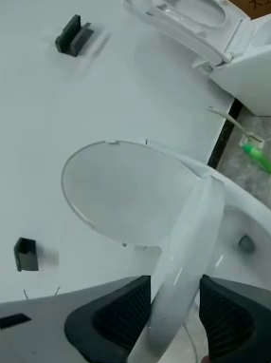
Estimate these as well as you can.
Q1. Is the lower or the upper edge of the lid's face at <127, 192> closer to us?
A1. the upper edge

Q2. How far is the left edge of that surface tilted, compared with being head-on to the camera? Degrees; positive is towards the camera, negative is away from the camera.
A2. -7

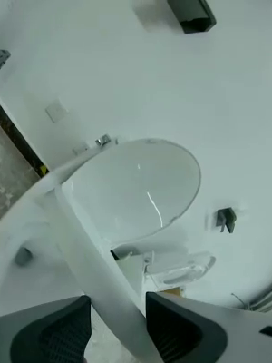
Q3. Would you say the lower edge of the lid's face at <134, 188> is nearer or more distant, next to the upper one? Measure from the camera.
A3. more distant

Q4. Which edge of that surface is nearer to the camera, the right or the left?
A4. the left edge

